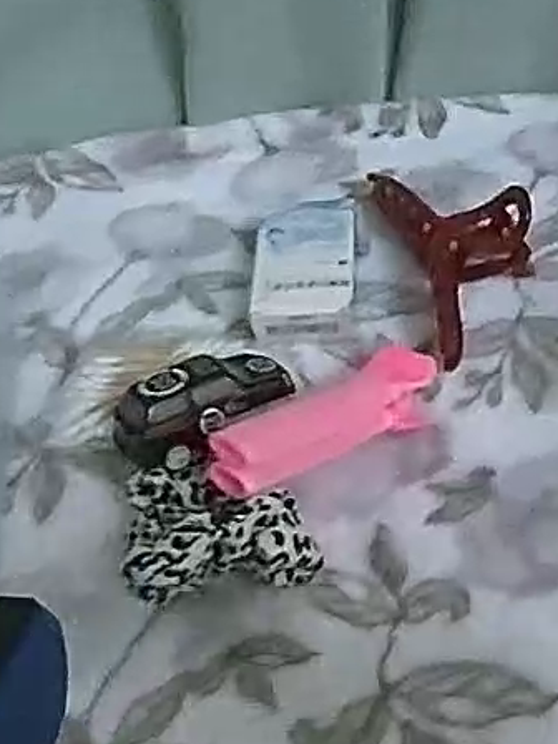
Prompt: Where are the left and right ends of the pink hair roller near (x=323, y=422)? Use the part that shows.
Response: (x=209, y=477) and (x=437, y=366)

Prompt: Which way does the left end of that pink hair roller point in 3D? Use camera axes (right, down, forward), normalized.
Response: x=-0.71, y=0.30, z=-0.64

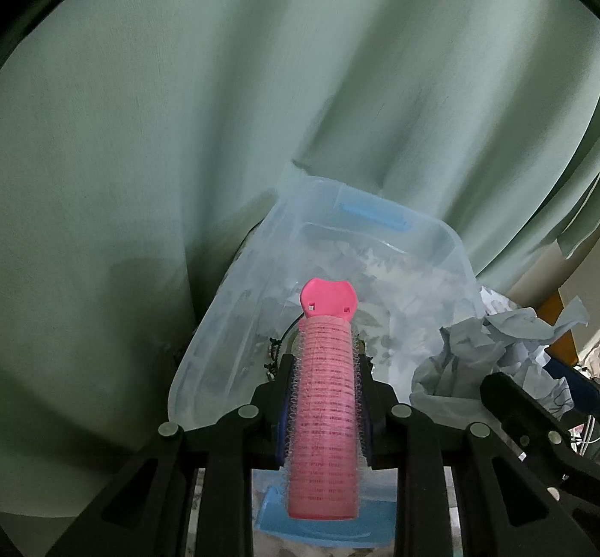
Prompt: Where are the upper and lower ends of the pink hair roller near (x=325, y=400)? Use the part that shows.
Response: (x=328, y=278) and (x=321, y=520)

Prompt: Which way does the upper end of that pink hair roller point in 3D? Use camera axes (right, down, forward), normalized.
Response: x=0.09, y=-0.63, z=0.77

